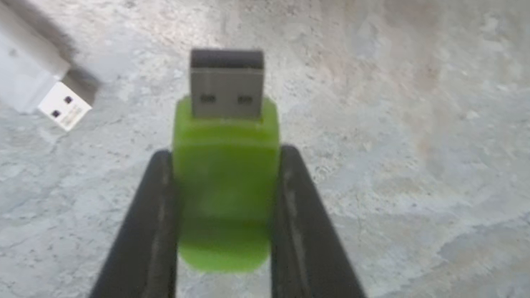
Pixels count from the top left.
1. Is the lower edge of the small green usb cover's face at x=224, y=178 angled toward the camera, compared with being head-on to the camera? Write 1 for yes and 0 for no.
0
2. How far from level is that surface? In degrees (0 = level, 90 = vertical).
9°
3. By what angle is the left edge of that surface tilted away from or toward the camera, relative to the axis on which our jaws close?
Away by 2°
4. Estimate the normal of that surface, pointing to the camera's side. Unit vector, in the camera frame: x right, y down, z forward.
(0.04, 0.52, -0.85)
